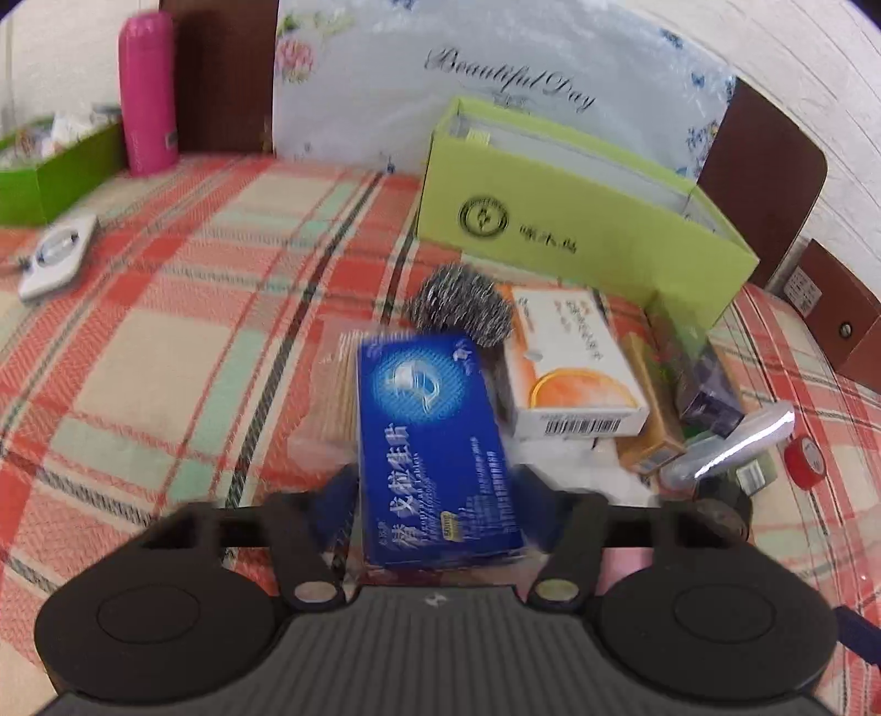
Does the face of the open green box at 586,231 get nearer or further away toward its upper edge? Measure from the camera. Nearer
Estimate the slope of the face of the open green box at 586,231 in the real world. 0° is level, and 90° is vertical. 88 degrees
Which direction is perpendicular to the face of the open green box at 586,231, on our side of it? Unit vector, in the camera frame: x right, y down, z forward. (-0.14, 0.73, -0.67)
